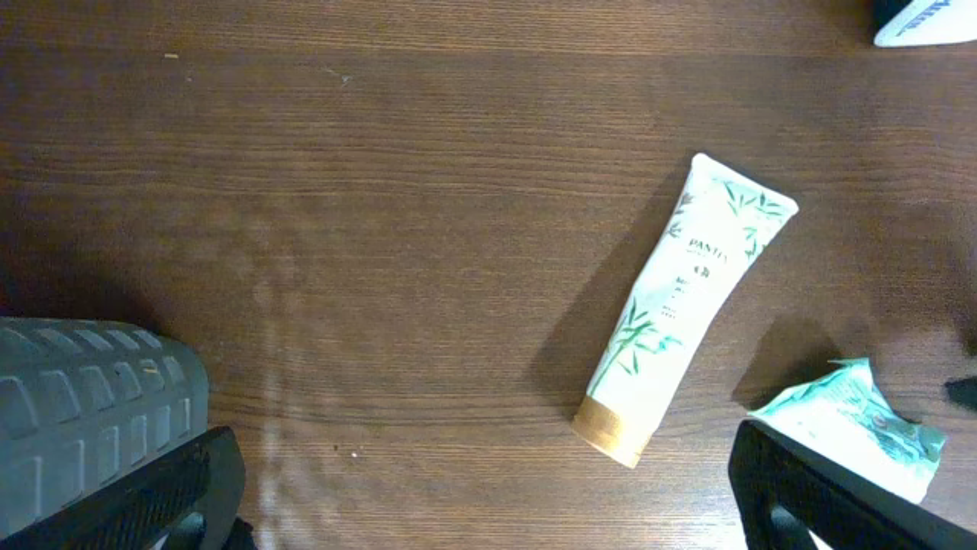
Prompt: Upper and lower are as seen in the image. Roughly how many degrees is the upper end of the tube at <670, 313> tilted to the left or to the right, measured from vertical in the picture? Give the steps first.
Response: Ends: upper <746, 170>; lower <598, 449>
Result: 28 degrees to the right

